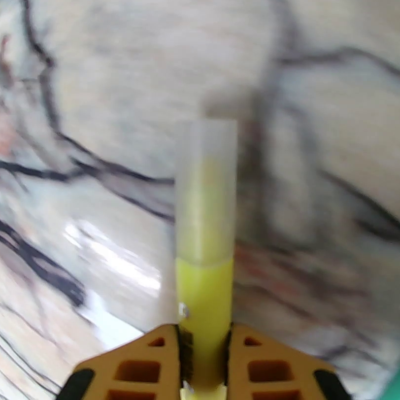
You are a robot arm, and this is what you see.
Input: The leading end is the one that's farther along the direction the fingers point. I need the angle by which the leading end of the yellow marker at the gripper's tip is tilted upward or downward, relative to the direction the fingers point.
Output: up by 61°
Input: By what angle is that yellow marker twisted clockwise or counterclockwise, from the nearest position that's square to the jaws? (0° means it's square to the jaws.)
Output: CW by 1°
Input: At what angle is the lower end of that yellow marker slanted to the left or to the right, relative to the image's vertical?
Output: 0°
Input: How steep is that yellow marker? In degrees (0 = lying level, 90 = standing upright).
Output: 5°
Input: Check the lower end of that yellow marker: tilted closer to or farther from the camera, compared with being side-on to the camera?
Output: farther
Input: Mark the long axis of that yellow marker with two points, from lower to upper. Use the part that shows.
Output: (206, 399) and (207, 119)
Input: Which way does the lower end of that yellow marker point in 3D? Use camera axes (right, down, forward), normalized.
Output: x=0.00, y=0.99, z=0.12
